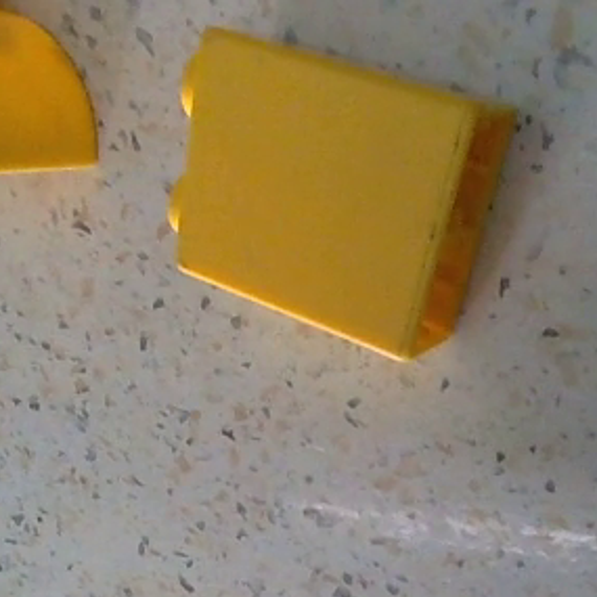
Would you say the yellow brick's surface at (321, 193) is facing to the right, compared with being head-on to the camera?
No
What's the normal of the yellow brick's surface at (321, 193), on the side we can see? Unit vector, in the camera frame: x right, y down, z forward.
(-0.52, 0.15, -0.84)
